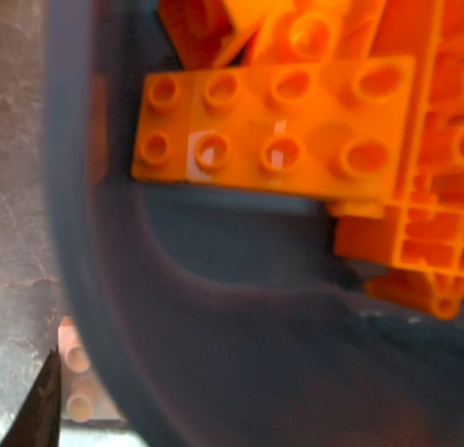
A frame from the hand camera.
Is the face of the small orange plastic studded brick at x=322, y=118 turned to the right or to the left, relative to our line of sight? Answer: To the right
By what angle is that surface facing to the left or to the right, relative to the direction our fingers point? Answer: 21° to the left
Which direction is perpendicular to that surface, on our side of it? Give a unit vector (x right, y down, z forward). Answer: [0.13, 0.02, -0.99]
